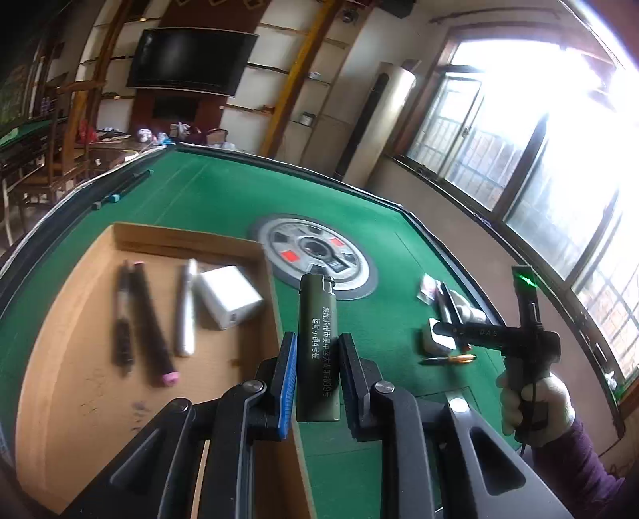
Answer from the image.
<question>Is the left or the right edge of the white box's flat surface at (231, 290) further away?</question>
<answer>the right edge</answer>
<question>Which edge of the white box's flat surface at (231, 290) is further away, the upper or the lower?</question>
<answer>the upper edge</answer>
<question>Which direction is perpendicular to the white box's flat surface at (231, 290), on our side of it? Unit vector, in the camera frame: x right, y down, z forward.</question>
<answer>(0.37, -0.76, -0.53)</answer>
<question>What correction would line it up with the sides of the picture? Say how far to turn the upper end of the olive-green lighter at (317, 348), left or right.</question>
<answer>turn it 1 degree right</answer>
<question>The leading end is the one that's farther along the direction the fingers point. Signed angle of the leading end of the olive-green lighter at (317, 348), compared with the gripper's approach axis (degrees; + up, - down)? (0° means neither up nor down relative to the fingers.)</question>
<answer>39</answer>
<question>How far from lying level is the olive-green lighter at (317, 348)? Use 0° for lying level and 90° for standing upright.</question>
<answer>16 degrees</answer>
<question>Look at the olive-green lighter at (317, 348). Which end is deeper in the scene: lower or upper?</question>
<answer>the upper end</answer>
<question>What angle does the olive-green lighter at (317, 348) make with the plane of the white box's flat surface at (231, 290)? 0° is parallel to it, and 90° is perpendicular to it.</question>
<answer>14 degrees</answer>
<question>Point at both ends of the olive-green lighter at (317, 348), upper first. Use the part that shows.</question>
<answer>(315, 273) and (318, 421)</answer>
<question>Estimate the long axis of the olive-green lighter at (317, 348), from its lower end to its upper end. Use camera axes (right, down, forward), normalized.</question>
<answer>(-0.02, -0.77, 0.63)</answer>
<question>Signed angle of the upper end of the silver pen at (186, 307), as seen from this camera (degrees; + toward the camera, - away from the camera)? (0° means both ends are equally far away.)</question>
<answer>-42</answer>
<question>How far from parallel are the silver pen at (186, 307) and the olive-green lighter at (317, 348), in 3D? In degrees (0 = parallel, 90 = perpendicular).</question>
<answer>19 degrees</answer>
